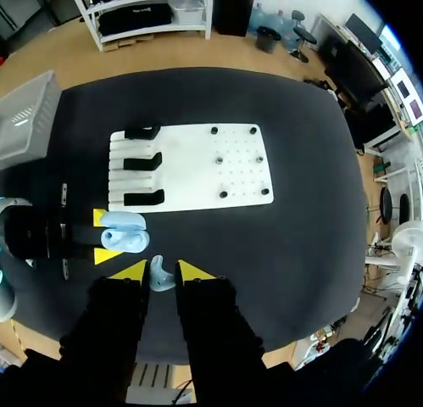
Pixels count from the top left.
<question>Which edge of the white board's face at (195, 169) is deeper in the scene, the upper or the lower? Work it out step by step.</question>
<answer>Normal (right, down, forward): x=0.16, y=-0.11, z=-0.98
Result: Upper</answer>
